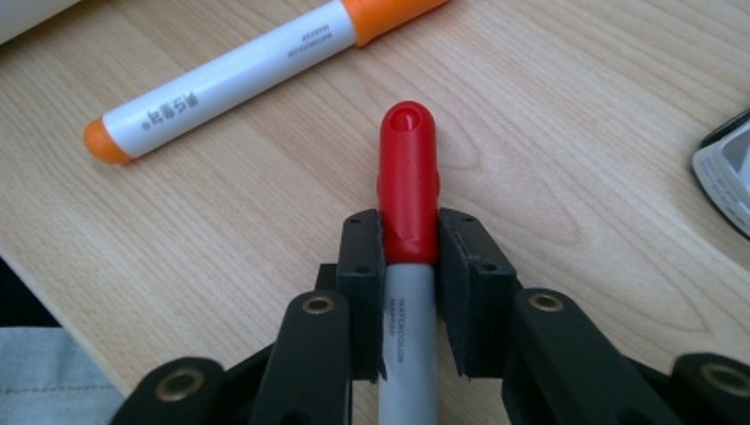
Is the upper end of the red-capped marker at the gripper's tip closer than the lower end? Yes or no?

no

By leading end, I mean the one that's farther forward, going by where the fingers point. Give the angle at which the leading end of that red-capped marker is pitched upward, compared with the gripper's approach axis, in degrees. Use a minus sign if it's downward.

58

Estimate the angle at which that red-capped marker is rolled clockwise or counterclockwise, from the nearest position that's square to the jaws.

CCW by 1 degree

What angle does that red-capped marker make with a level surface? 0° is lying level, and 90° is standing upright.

0 degrees

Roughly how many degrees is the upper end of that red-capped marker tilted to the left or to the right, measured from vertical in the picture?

left by 2 degrees

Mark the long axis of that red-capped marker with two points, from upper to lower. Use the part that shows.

(x=406, y=102) and (x=410, y=263)

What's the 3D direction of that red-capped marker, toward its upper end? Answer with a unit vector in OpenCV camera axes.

(-0.01, -0.97, 0.24)

